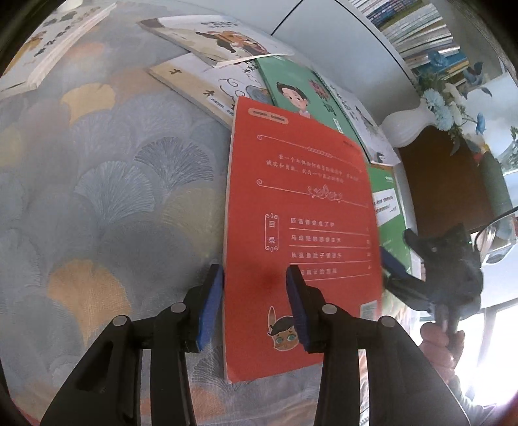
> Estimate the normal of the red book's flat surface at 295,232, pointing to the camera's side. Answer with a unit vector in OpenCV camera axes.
(0.38, -0.27, -0.88)
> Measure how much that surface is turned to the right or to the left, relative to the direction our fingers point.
23° right
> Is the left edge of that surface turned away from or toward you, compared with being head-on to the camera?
toward
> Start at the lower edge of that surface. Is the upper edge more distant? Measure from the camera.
yes
